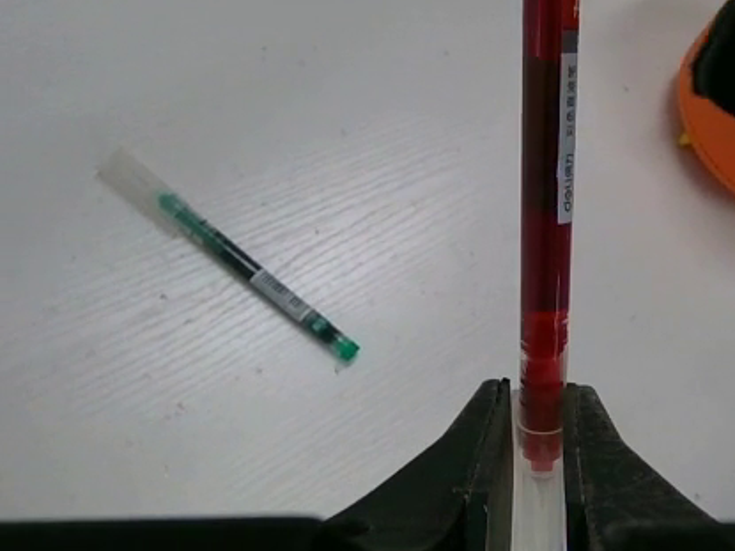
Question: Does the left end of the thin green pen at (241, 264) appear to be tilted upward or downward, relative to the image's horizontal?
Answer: Upward

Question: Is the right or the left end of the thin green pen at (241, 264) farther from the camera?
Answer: The left end

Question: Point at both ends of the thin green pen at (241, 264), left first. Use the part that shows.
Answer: (108, 160) and (355, 355)

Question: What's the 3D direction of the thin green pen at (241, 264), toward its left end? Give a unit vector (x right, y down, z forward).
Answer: [-0.76, -0.63, 0.15]

